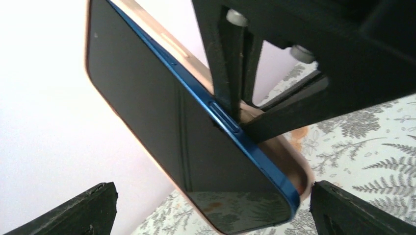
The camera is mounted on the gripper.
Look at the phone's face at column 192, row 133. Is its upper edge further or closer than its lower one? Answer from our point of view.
Closer
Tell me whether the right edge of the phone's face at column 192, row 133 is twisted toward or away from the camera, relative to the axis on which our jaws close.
Toward
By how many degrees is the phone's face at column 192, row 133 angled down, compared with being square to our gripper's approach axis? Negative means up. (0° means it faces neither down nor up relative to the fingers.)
9
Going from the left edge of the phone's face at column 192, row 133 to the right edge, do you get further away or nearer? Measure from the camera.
Nearer
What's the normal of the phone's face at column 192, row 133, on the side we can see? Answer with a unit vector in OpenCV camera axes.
x=-0.59, y=0.47, z=-0.66
